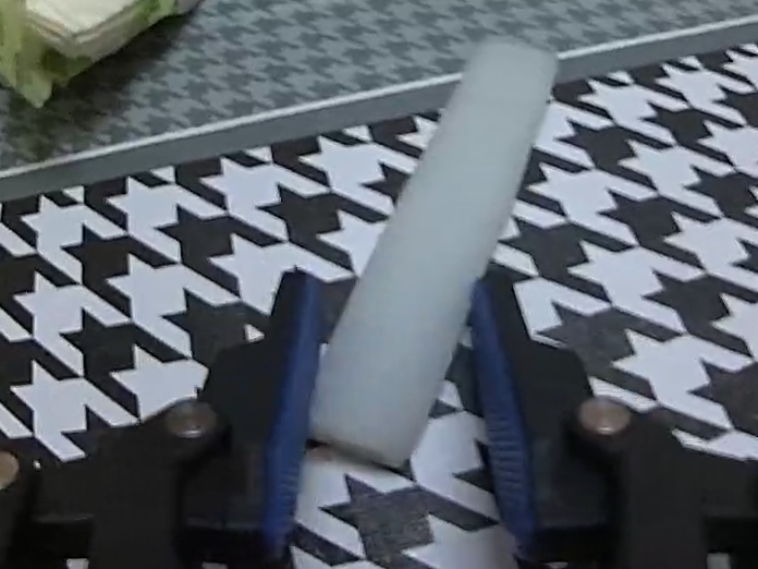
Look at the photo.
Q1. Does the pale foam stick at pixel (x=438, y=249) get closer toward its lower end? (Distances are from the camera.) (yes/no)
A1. Yes

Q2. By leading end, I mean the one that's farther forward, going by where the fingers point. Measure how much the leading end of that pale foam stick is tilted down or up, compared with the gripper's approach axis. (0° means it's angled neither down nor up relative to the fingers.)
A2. Up by 35°

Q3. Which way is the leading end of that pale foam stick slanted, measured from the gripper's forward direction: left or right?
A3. Right

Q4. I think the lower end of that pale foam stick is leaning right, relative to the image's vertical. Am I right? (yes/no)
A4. No

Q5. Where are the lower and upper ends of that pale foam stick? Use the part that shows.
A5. (x=342, y=450) and (x=527, y=43)

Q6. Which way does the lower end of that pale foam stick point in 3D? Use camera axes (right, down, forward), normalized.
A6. [-0.41, 0.82, -0.40]

